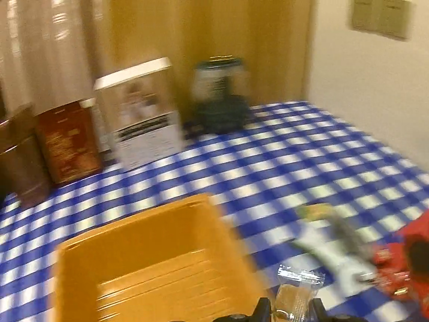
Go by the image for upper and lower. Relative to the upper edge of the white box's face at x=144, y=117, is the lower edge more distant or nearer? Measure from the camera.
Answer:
more distant
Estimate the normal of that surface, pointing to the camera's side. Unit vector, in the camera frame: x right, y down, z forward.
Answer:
x=0.29, y=0.45, z=-0.84
